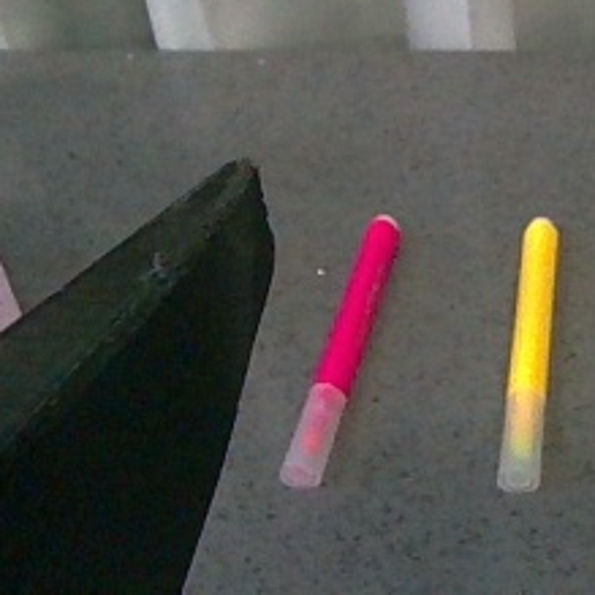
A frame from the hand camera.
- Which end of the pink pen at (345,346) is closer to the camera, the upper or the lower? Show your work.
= Ends: upper (390,217); lower (296,487)
Axis, lower to upper (right, down, forward): [0.29, -0.75, 0.60]
Result: the lower end
